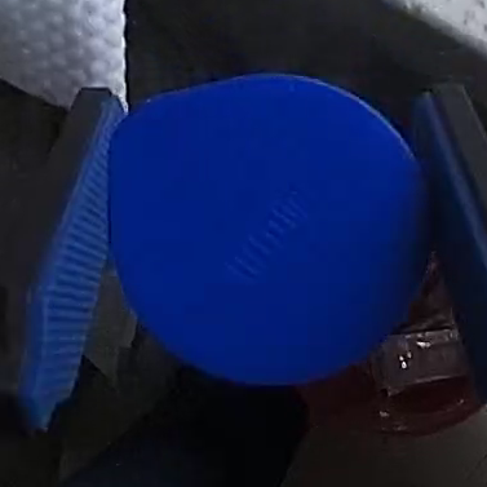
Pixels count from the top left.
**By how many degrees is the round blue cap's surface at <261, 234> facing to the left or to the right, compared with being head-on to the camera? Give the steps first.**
Normal (right, down, forward): (-0.13, 0.07, -0.99)
Result: to the left by 6 degrees

